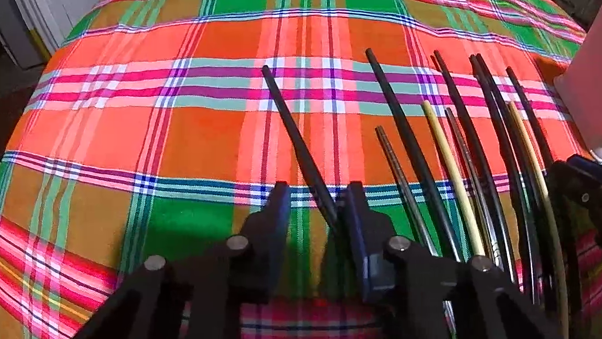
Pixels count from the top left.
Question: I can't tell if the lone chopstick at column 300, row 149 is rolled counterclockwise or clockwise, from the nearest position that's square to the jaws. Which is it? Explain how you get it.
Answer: Ends: upper column 264, row 65; lower column 338, row 232
Axis, lower to upper (right, down, forward): (-0.37, -0.85, 0.37)
Fingers: (0.04, -0.43, 0.90)
Result: CCW

